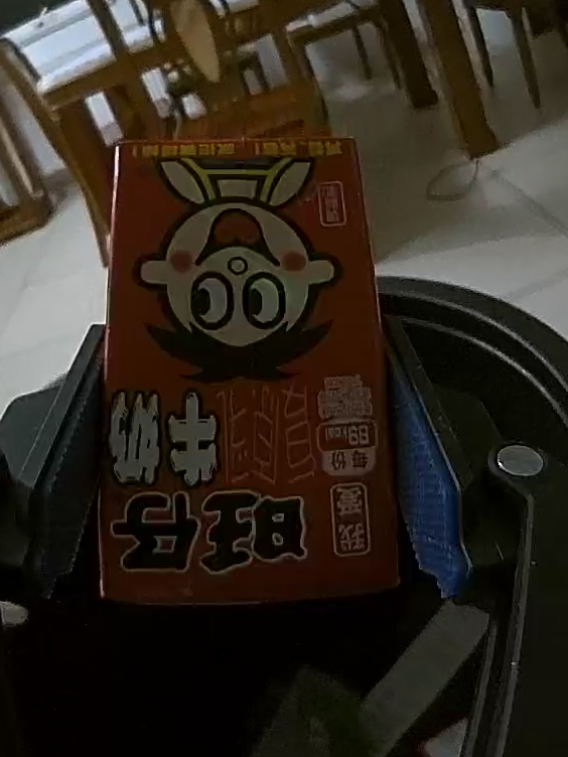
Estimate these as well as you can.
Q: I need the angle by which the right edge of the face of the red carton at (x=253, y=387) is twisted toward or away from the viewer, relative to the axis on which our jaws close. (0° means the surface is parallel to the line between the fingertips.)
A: 2 deg away.
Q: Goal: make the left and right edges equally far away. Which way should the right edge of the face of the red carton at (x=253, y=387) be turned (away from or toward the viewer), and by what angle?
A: Turn it 3 deg toward the viewer.
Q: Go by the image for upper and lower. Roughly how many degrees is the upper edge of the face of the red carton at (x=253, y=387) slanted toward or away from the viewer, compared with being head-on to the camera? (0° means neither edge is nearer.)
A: 6 deg away.
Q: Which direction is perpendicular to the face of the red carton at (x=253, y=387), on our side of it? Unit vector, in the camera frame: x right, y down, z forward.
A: x=0.11, y=-0.12, z=-0.99
